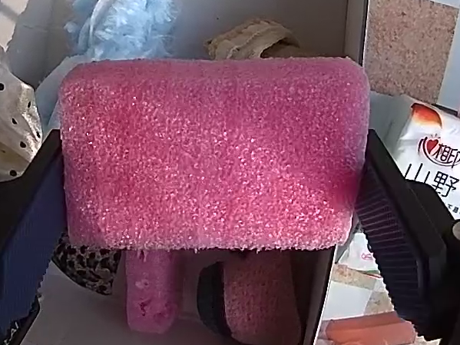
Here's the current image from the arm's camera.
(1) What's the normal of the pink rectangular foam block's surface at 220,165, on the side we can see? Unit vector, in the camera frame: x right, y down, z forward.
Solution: [0.02, 0.34, -0.94]
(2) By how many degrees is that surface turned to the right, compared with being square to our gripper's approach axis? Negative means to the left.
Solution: -1
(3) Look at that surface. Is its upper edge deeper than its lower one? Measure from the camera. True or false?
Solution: false
